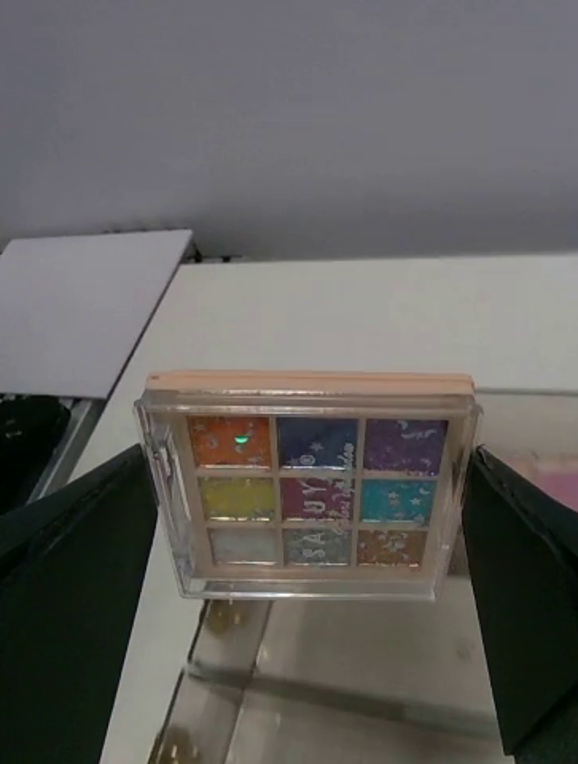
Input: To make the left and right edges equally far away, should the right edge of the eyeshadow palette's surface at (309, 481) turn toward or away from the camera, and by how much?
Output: turn it away from the camera by 3 deg
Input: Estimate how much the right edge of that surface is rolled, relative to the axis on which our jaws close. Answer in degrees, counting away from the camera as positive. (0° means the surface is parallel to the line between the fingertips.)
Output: 0
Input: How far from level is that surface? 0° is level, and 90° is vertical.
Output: 74 deg
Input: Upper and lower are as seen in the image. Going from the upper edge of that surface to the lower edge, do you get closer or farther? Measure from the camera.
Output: farther
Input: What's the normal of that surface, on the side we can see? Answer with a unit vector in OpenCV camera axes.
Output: x=-0.06, y=0.58, z=-0.81
